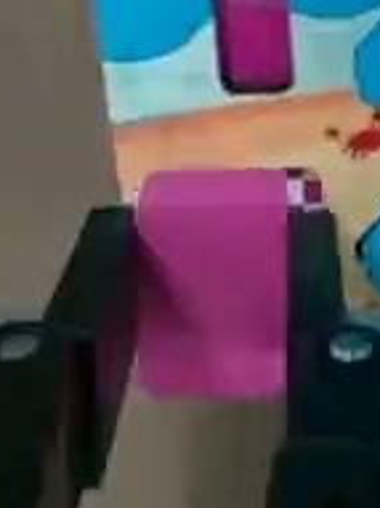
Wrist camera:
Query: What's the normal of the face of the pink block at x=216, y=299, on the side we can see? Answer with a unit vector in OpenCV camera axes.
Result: x=-0.07, y=0.51, z=-0.86
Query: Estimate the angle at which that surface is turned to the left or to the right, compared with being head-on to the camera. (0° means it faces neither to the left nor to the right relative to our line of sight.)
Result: 3° left.
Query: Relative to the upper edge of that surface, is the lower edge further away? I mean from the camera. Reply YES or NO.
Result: YES
